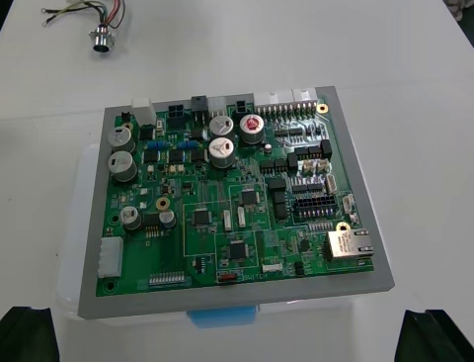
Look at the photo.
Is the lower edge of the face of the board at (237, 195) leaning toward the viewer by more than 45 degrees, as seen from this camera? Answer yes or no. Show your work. Normal (right, down, forward): (-0.05, -0.45, -0.89)
Result: No
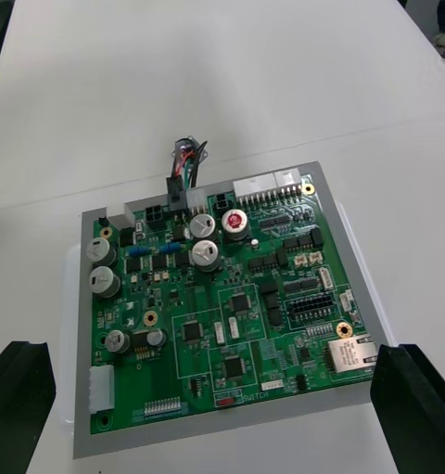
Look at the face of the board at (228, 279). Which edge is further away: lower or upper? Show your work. Normal (right, down, forward): (-0.14, -0.36, -0.92)
Result: Upper
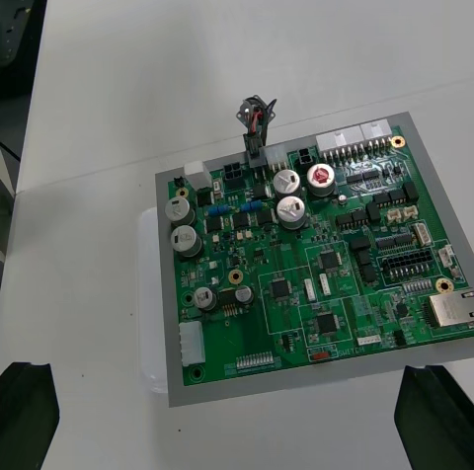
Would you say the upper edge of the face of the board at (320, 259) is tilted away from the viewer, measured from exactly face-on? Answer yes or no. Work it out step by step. Normal (right, down, forward): (-0.22, -0.31, -0.92)
Result: Yes
